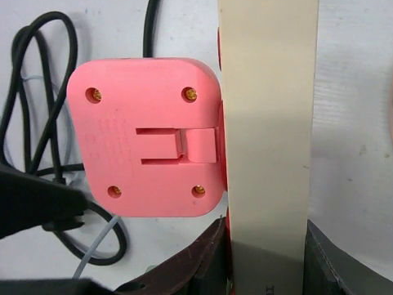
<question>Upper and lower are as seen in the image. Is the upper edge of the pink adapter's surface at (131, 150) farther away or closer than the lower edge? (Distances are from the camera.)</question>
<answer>closer</answer>
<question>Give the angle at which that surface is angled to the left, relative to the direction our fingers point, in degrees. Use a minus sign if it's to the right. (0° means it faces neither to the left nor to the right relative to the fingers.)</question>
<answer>1</answer>
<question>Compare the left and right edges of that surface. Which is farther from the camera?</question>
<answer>left</answer>
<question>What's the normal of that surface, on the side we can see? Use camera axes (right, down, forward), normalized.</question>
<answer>[-0.21, 0.31, -0.93]</answer>
